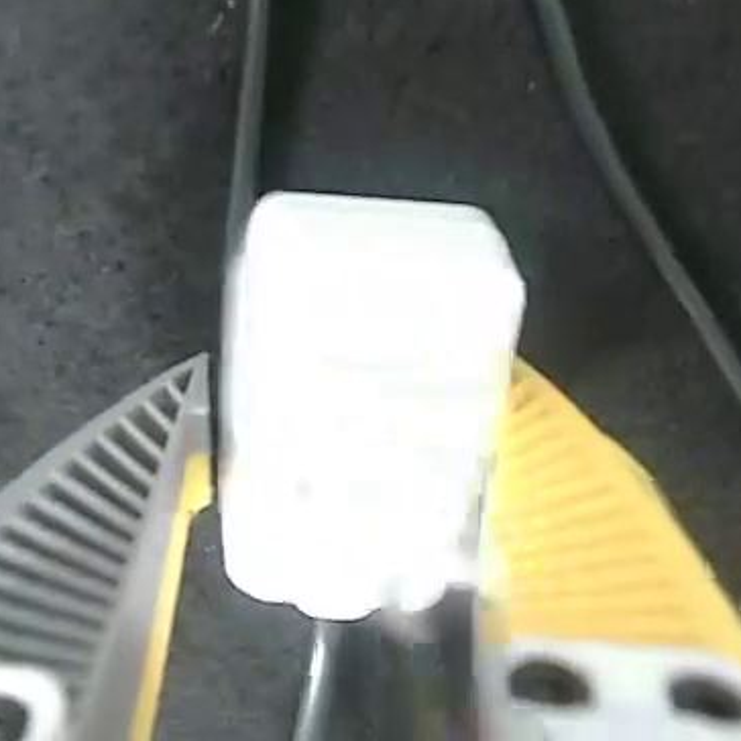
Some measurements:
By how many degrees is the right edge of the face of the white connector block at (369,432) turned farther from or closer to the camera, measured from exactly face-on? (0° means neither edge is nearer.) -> Farther by 1°.
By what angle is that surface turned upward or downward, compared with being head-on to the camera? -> Down by 36°.
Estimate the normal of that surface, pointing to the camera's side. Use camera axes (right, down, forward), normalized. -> (0.01, 0.54, -0.84)
